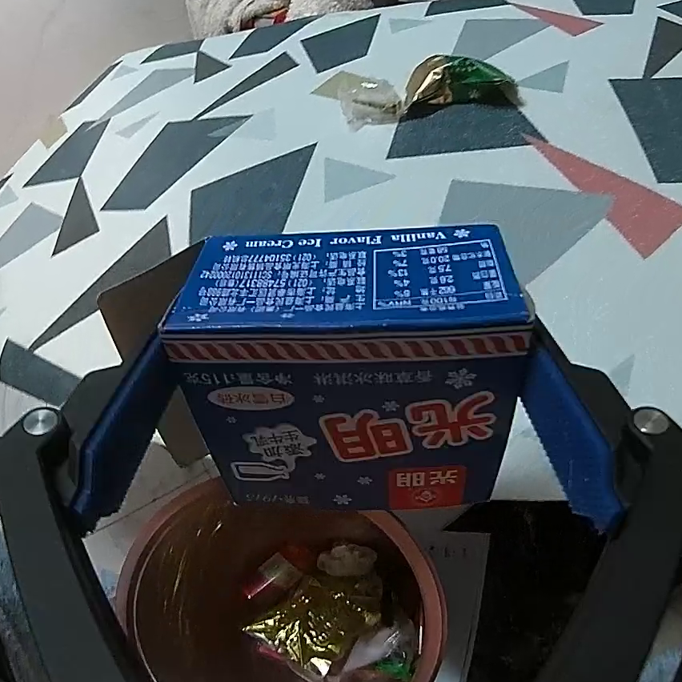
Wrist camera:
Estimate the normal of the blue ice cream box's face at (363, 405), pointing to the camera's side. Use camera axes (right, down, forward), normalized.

[-0.05, 0.63, -0.78]

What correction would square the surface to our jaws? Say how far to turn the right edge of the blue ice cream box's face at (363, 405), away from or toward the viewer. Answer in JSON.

{"turn": "away", "degrees": 2}

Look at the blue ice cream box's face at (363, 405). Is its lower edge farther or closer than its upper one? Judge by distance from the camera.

Farther

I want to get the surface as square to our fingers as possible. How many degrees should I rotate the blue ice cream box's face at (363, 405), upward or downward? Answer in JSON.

{"turn": "up", "degrees": 7}

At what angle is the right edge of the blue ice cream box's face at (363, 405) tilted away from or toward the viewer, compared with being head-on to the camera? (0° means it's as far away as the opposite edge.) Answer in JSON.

{"direction": "toward", "degrees": 1}

